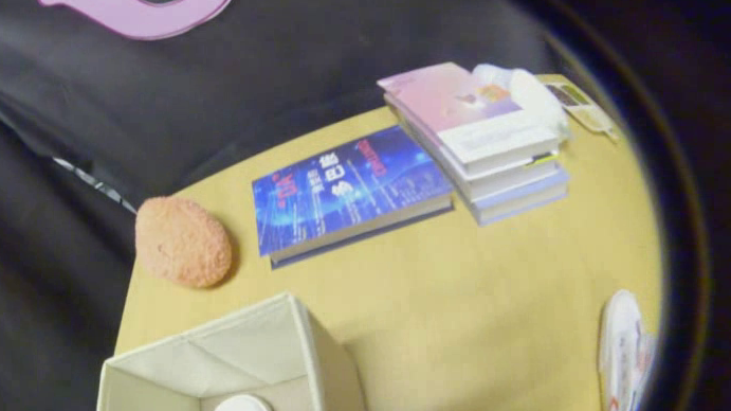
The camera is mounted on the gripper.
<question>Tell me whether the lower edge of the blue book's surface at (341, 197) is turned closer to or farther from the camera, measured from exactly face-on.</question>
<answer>Closer to the camera.</answer>
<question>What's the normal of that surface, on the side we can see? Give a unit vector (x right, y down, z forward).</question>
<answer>(-0.24, -0.66, -0.71)</answer>
